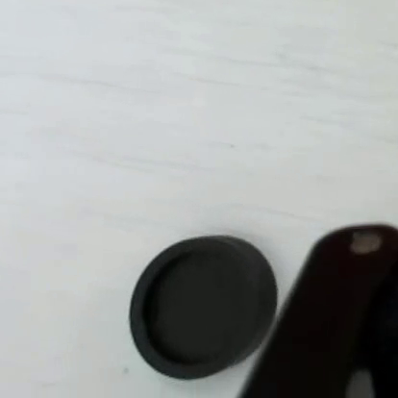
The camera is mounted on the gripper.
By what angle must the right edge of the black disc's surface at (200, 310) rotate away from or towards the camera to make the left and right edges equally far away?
Turn it 34 deg away from the camera
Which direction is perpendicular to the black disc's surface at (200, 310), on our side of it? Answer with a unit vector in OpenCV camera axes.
(-0.57, -0.02, -0.82)
